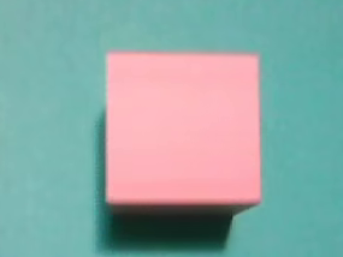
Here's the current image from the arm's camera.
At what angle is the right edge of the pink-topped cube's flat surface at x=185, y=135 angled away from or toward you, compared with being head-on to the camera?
4° away.

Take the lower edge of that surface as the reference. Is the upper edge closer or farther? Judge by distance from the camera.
Farther.

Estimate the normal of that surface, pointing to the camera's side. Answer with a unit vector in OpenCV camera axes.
x=0.04, y=-0.22, z=-0.98

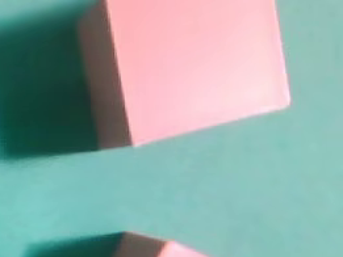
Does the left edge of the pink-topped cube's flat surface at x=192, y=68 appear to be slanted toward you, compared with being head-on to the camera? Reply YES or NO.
YES

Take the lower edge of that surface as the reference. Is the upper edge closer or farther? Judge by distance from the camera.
Farther.

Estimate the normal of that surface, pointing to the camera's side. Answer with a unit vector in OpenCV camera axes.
x=0.29, y=-0.08, z=-0.95

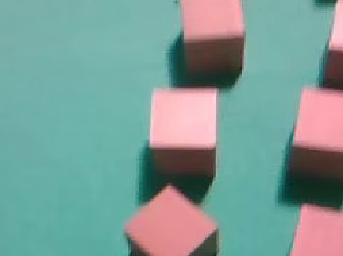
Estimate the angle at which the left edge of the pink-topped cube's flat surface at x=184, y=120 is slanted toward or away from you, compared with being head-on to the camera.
6° away.

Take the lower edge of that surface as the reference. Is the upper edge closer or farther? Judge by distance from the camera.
Farther.

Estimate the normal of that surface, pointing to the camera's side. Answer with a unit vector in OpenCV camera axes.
x=-0.10, y=-0.56, z=-0.82

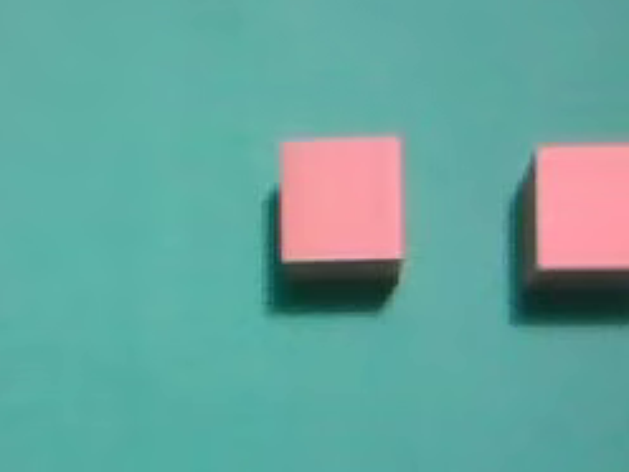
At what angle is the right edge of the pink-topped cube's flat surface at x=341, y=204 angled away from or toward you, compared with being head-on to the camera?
4° toward.

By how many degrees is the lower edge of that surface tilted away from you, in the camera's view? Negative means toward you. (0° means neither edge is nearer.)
-13

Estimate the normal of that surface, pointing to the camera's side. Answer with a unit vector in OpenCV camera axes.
x=-0.10, y=-0.20, z=-0.98

